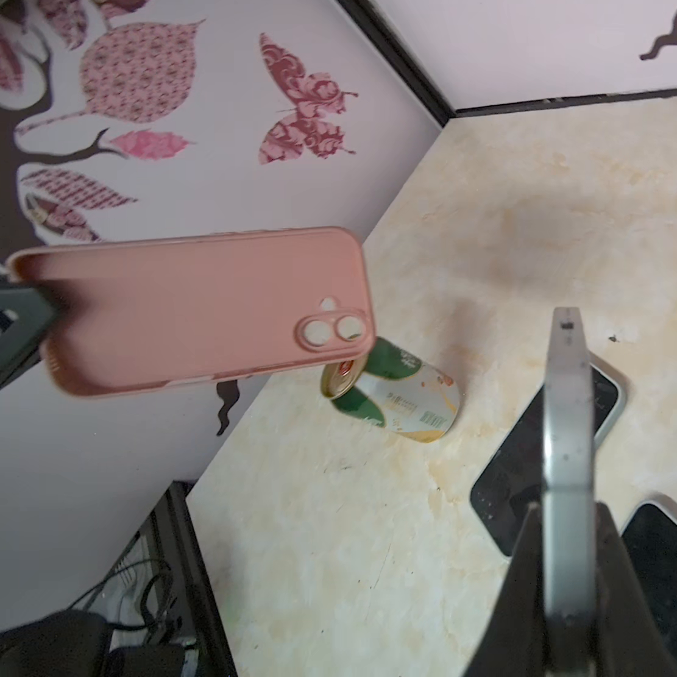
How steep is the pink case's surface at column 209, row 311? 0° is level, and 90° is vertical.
71°
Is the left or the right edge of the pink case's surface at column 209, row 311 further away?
left
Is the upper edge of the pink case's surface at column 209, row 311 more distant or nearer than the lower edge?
nearer
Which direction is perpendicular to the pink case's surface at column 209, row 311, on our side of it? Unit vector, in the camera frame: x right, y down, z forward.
x=-0.12, y=0.39, z=-0.91
